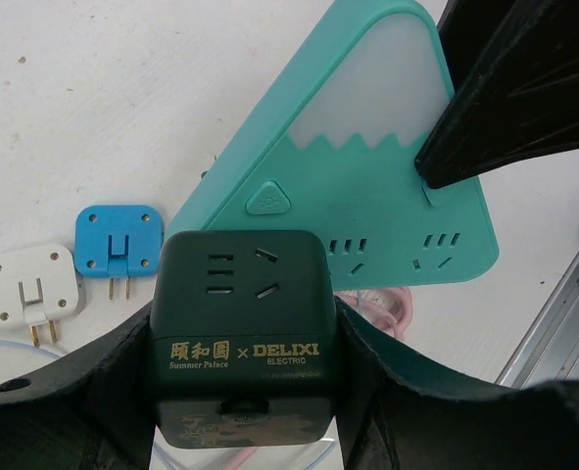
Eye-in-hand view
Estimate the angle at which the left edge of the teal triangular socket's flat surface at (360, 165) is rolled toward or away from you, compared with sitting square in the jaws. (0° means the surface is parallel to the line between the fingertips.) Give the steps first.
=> Normal (right, down, forward): (0.18, 0.59, -0.79)
Line between the fingertips: (1.00, 0.01, 0.06)
Result: 8° toward.
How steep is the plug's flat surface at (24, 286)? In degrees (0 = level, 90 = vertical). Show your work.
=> Normal (right, down, forward): (0.18, -0.18, -0.97)
Up: (0.18, -0.18, -0.97)
Result: 0°.
